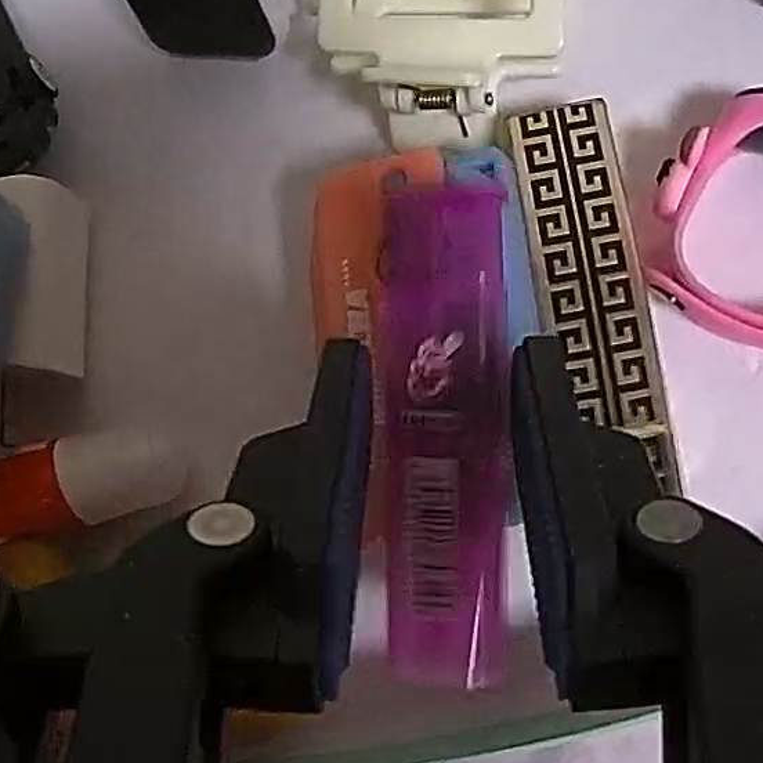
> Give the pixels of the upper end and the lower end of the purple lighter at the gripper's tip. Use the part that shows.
(438,183) and (448,689)
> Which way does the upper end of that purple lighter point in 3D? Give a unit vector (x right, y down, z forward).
[-0.02, -1.00, -0.05]
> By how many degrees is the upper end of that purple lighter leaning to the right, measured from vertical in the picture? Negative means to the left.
-1
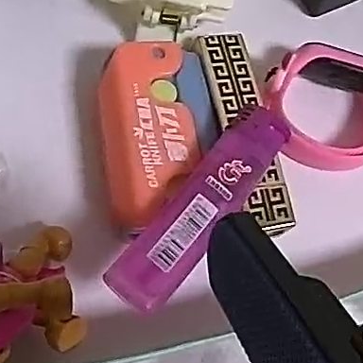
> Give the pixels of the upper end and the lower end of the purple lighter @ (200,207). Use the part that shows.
(273,111) and (120,298)
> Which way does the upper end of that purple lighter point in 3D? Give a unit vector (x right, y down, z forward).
[0.58, -0.68, 0.45]
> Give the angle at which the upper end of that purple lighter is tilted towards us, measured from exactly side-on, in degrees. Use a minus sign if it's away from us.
-27
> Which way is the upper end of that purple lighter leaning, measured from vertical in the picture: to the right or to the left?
to the right
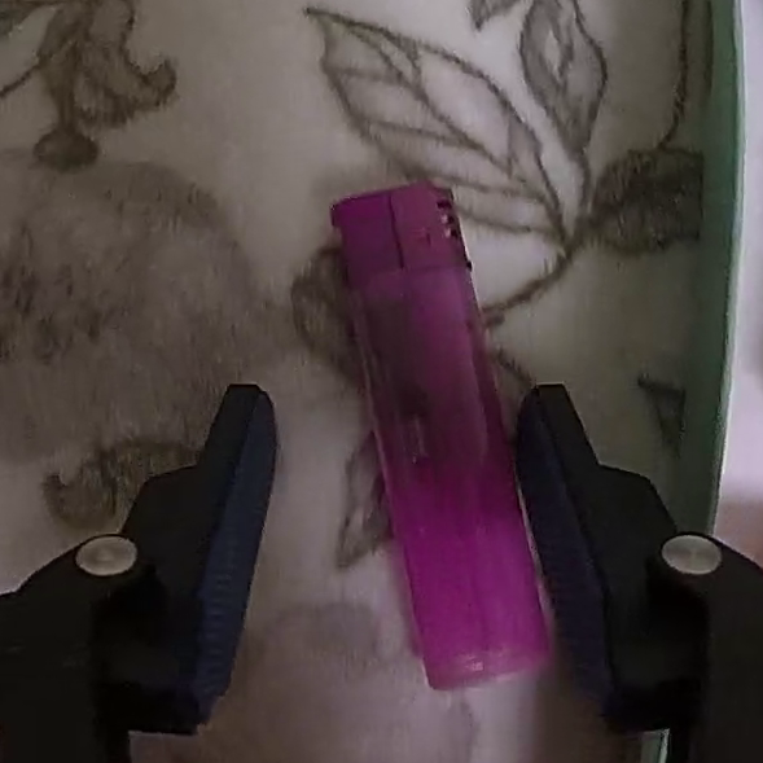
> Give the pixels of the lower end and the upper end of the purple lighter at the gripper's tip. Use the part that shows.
(494,682) and (387,188)
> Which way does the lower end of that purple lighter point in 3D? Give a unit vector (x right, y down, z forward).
[0.20, 0.98, -0.07]
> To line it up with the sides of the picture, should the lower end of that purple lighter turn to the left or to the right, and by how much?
turn it 12 degrees to the left
